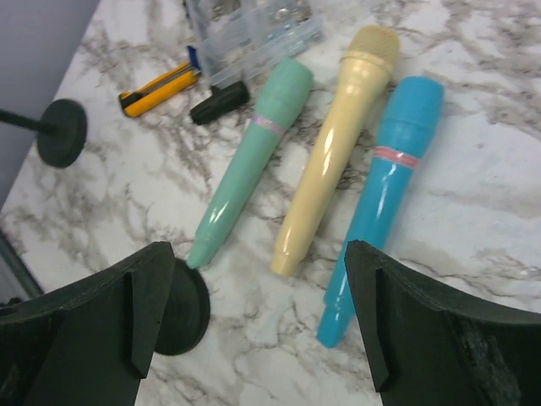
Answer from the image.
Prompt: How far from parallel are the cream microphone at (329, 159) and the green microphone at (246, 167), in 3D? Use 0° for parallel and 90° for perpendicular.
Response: 7 deg

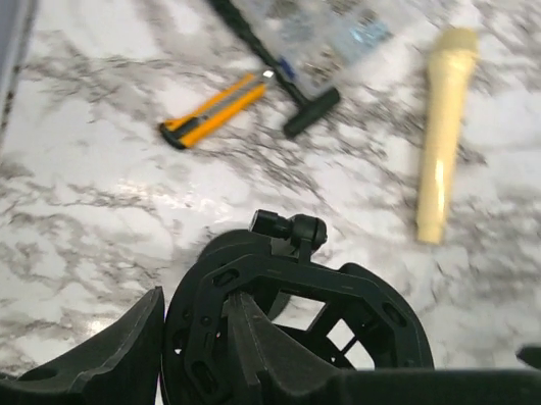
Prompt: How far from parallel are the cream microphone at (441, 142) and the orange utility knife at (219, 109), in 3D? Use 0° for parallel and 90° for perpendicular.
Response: 50 deg

